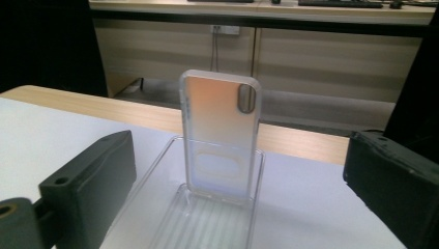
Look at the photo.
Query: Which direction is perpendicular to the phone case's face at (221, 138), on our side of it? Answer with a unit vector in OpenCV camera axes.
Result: [-0.26, 0.55, -0.80]
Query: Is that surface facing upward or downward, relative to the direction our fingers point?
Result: Down
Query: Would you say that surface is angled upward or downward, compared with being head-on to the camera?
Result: Down
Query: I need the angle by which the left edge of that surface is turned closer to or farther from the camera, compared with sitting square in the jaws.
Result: Farther by 15°
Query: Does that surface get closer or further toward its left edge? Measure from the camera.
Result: Further
